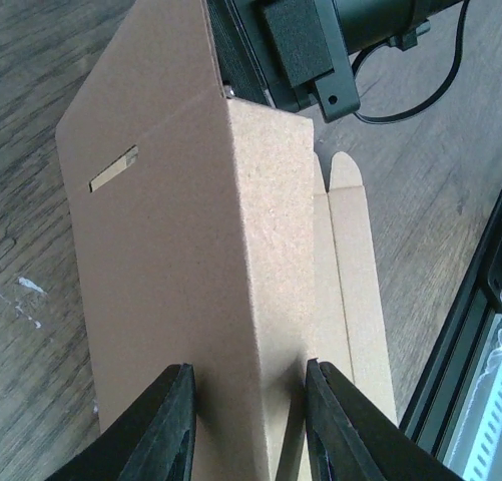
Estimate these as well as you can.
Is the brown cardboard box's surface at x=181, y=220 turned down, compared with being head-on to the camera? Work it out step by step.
Normal (right, down, forward): [-0.77, 0.11, -0.62]
Result: yes
